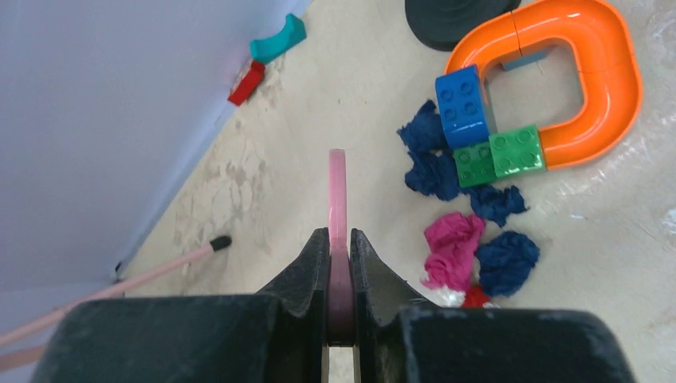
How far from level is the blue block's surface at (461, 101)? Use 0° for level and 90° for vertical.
3 deg
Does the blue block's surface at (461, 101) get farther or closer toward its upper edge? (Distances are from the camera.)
farther
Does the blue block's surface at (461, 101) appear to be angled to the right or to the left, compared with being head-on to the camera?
left
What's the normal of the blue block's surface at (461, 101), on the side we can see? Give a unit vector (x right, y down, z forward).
[-0.54, -0.07, -0.84]
